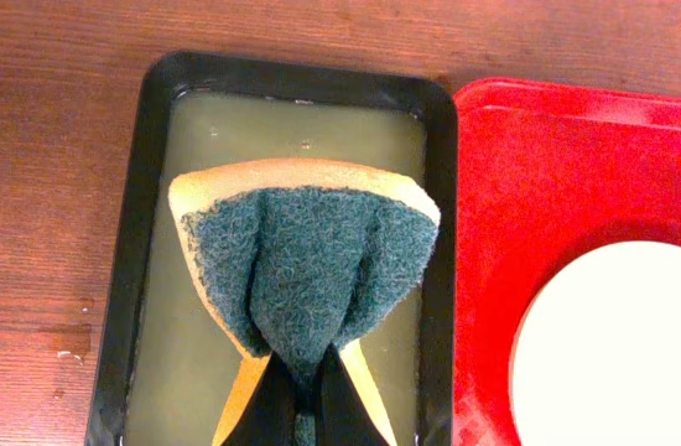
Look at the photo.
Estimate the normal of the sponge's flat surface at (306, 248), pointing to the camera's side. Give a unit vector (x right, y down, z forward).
[0.16, 0.29, -0.94]
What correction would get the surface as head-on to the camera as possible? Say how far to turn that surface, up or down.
turn it 21° up
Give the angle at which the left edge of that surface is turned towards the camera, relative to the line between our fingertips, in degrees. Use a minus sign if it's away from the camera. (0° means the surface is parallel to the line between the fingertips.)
5
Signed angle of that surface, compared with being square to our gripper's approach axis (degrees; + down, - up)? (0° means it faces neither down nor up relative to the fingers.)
-9
